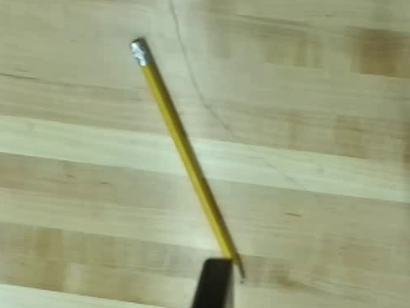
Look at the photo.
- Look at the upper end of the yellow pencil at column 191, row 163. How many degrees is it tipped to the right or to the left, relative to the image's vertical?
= Left by 24 degrees
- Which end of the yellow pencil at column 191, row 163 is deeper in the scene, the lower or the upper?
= Lower
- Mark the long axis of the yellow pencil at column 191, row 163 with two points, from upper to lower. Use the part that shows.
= column 136, row 39 and column 242, row 279
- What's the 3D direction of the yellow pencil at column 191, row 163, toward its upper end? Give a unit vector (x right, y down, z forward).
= [-0.38, -0.90, -0.21]
